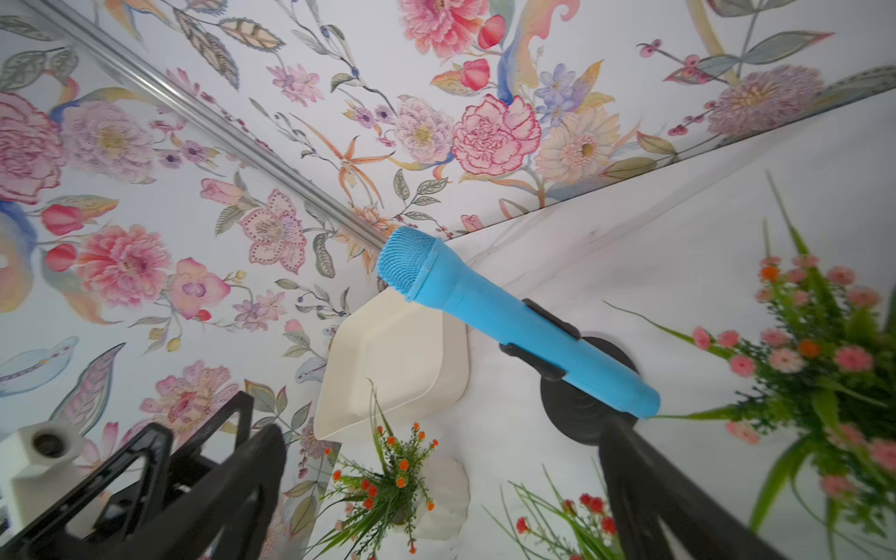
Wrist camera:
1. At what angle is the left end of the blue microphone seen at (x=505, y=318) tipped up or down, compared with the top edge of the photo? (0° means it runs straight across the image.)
31 deg up
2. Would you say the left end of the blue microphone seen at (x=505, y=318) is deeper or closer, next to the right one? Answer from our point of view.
closer
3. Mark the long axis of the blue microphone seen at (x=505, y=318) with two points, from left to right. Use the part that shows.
(x=384, y=245) and (x=658, y=410)
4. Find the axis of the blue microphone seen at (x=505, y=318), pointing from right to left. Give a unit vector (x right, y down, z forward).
(-0.86, -0.48, -0.16)
